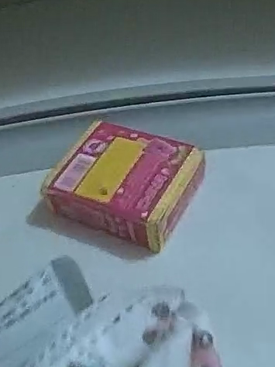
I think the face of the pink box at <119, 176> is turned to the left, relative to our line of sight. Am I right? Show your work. Normal (right, down, forward): (-0.12, -0.67, -0.74)
Result: Yes.
